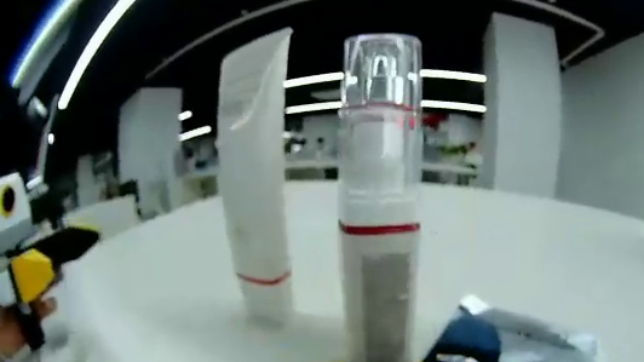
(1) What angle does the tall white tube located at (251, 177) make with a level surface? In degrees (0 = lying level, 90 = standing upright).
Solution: 88 degrees
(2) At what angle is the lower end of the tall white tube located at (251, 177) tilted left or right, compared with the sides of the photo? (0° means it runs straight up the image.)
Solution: 4 degrees right
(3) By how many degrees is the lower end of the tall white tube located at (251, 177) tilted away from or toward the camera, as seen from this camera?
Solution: 2 degrees away from the camera
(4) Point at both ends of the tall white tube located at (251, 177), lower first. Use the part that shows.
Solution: (275, 324) and (257, 30)
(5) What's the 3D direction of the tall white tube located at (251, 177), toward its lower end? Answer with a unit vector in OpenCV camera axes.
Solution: (0.05, 1.00, 0.07)
